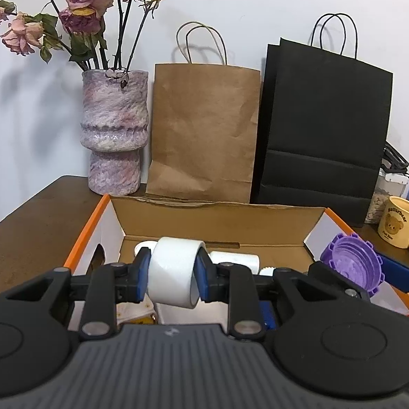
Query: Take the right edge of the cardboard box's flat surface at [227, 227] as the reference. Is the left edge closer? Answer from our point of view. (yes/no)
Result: Yes.
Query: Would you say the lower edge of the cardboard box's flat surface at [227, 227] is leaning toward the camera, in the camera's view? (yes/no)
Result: No.
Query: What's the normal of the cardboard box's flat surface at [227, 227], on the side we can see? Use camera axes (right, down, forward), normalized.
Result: (0.10, 0.44, -0.89)
